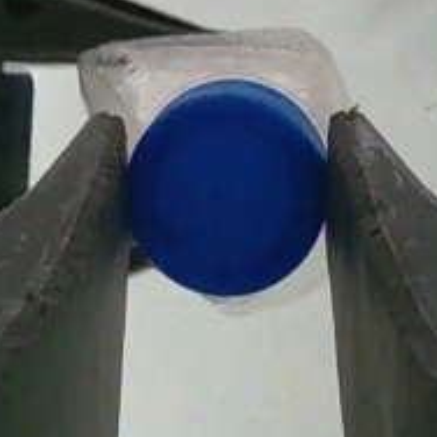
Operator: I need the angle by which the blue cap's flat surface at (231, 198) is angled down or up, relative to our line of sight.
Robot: 11° down.
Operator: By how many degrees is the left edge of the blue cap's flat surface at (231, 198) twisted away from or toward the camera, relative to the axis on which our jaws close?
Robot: 0°.
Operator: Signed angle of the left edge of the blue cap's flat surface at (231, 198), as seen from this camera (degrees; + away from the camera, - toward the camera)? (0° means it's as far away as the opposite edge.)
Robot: 1
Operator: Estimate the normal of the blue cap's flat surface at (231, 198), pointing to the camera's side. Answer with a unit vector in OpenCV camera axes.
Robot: [-0.03, 0.21, -0.98]
